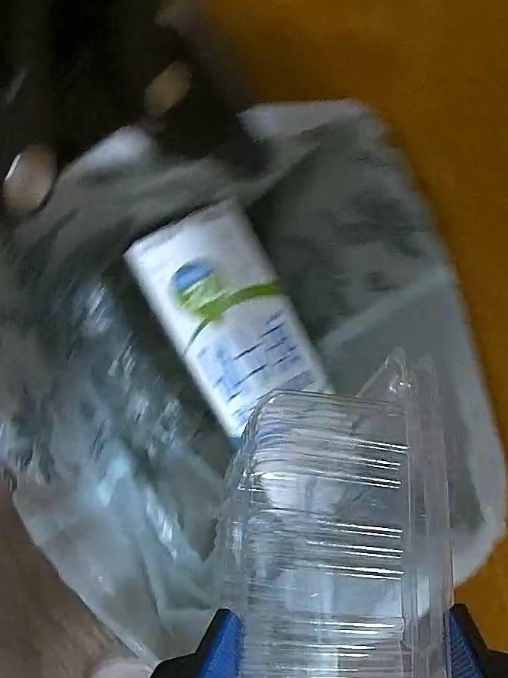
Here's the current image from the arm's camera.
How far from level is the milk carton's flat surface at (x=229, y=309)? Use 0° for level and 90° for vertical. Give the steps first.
Normal (right, down, forward): [0.29, -0.15, -0.95]
Up: [0.26, -0.13, -0.96]
Result: 2°

